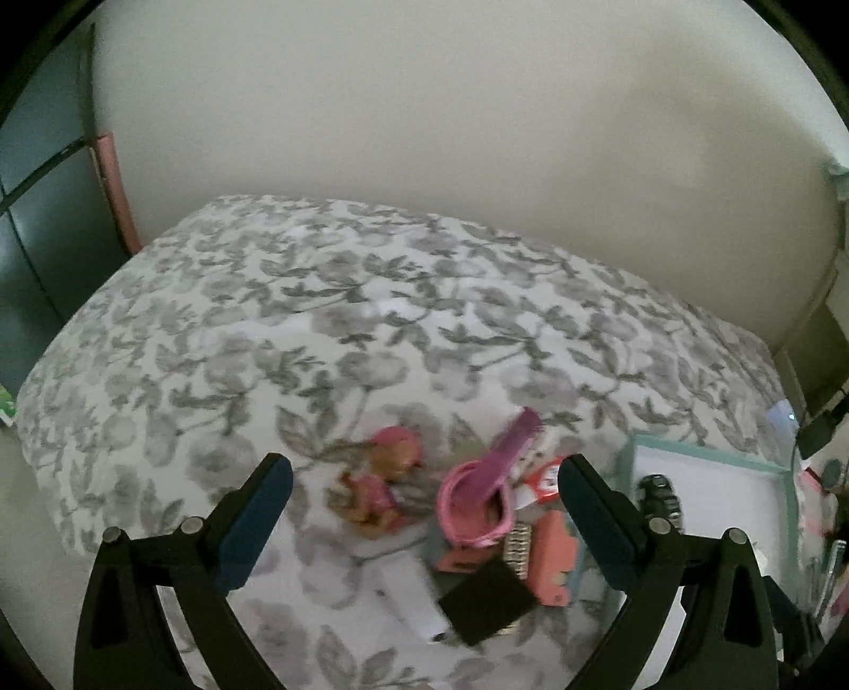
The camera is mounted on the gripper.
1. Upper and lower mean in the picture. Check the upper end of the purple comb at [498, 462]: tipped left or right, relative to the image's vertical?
Right
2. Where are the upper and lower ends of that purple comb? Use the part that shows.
[536, 412] and [458, 510]
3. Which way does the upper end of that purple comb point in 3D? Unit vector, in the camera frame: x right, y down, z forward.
x=0.64, y=-0.75, z=0.17
